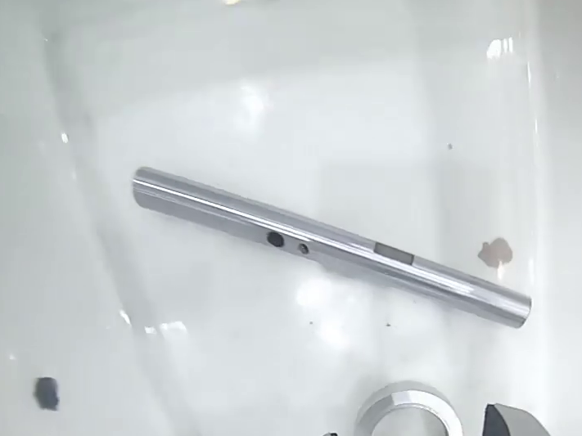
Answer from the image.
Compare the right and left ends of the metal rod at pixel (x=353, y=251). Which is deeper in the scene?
left
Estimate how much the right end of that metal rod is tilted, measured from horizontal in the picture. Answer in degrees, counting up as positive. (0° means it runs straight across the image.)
-18
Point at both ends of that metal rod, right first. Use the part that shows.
(x=529, y=312) and (x=132, y=183)
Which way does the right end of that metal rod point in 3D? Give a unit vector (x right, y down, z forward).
x=0.92, y=0.25, z=-0.29
